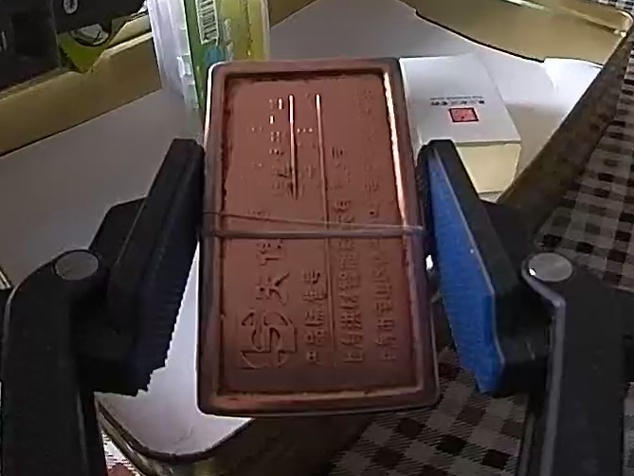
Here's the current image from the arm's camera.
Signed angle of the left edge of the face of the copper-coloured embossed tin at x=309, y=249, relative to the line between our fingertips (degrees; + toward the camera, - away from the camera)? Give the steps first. Normal (right, down, forward): [0.00, -0.31, -0.95]
Line between the fingertips: [1.00, 0.00, 0.02]
Result: -1
